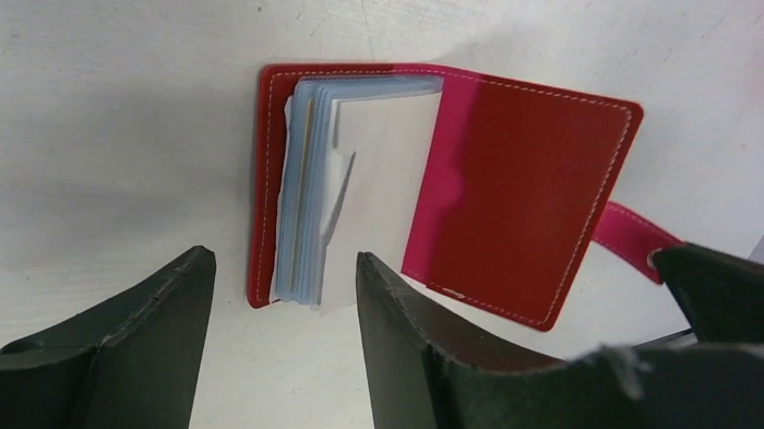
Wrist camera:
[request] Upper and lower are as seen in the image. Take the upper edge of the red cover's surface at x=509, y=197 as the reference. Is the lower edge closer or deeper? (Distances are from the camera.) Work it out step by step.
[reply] Normal (right, down, forward): (-0.30, 0.27, -0.92)
Result: deeper
